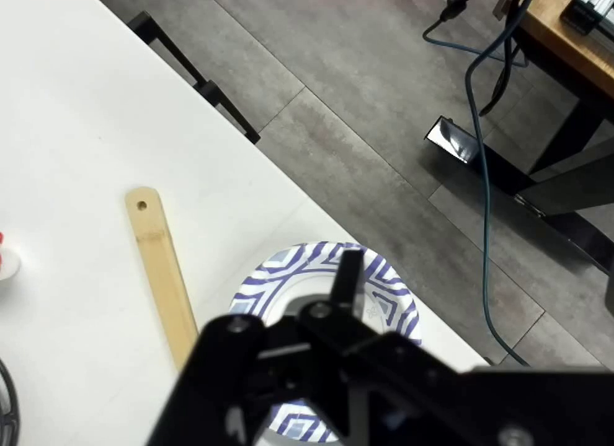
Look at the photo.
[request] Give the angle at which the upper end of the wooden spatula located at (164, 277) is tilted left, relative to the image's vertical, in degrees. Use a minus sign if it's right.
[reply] 16
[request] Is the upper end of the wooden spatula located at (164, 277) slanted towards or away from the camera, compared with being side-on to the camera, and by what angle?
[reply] away from the camera by 4°
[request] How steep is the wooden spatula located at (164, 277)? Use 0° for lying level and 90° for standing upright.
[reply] 1°
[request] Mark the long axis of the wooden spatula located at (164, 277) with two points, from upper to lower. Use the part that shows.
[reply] (138, 187) and (190, 367)
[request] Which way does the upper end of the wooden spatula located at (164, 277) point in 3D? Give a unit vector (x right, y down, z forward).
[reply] x=-0.28, y=-0.96, z=0.09
